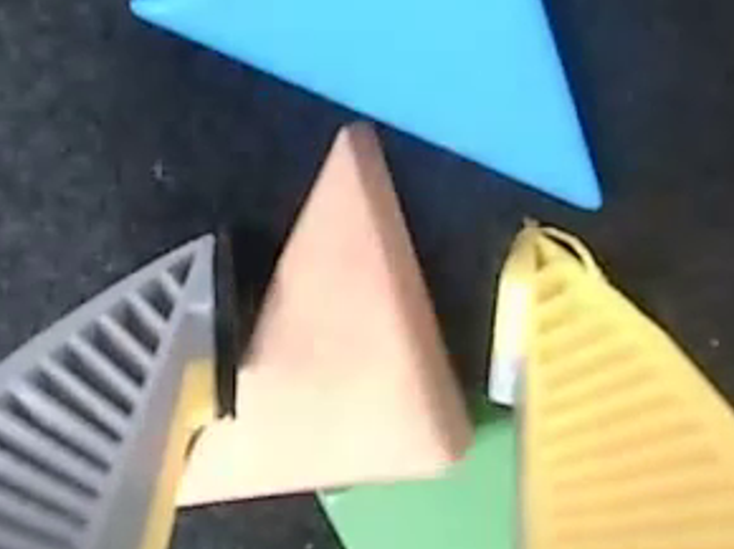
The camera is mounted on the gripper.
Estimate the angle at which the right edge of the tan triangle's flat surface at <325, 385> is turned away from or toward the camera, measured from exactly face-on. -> toward the camera by 10 degrees
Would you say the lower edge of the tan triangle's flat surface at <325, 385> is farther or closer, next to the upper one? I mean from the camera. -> farther
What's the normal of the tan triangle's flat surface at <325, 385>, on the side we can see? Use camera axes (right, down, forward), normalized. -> (-0.12, 0.36, -0.93)
